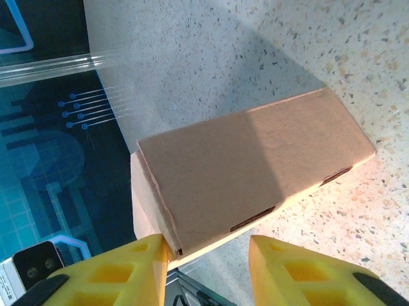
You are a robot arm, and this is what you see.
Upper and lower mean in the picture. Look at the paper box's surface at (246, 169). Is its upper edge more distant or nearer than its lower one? more distant
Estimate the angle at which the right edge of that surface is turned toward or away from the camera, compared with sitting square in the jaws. 15 deg away
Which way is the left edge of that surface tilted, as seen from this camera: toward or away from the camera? toward
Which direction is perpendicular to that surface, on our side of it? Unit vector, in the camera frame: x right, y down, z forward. [0.25, -0.41, -0.88]
